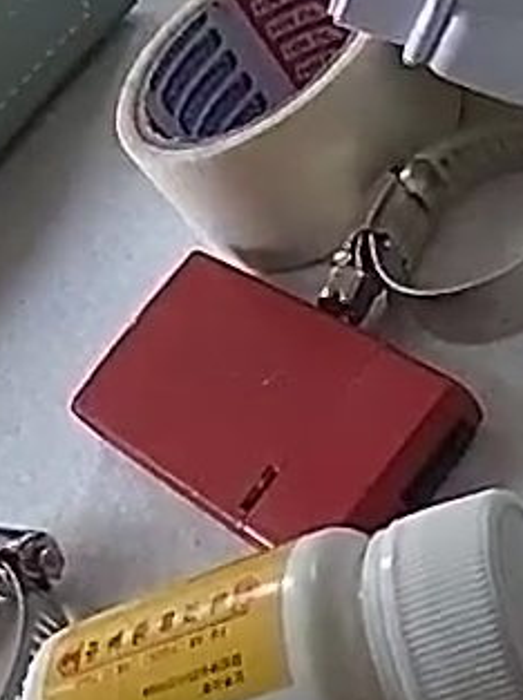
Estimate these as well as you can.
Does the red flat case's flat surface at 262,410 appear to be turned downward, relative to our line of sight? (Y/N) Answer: N
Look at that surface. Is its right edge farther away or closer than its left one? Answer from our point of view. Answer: closer
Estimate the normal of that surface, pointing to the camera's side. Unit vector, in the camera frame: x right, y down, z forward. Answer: (-0.53, -0.55, -0.65)
